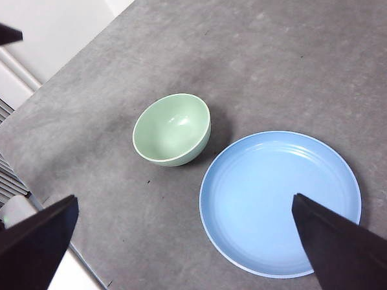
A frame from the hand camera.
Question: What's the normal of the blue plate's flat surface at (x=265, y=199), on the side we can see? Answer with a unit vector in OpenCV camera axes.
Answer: [-0.24, -0.52, -0.82]

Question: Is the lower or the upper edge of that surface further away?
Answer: the upper edge

